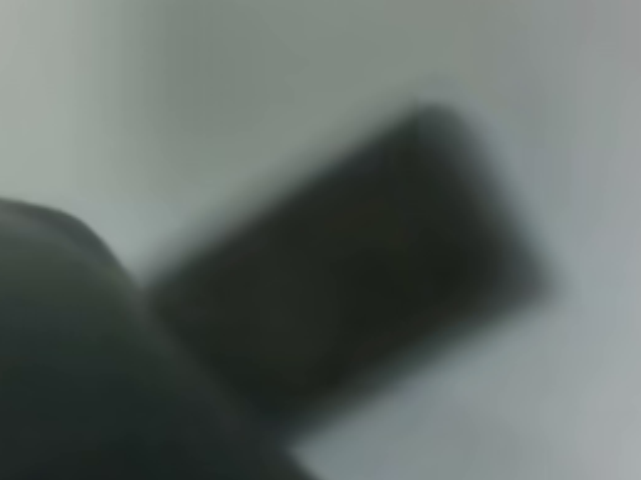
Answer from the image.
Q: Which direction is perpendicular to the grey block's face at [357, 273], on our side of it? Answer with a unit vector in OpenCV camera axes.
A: (-0.44, -0.08, -0.89)
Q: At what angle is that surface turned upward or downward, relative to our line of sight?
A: up by 4 degrees
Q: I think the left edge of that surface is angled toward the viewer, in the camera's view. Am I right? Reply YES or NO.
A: NO
